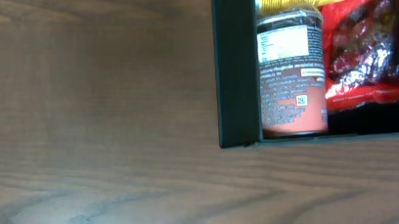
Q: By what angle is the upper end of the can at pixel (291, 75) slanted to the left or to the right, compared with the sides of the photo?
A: to the left by 3 degrees
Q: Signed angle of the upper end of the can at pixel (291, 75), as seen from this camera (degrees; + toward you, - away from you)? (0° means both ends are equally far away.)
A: -12
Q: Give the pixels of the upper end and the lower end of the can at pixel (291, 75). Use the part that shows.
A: (288, 10) and (294, 136)
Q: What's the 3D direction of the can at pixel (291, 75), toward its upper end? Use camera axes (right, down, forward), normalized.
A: x=-0.08, y=-0.99, z=0.13
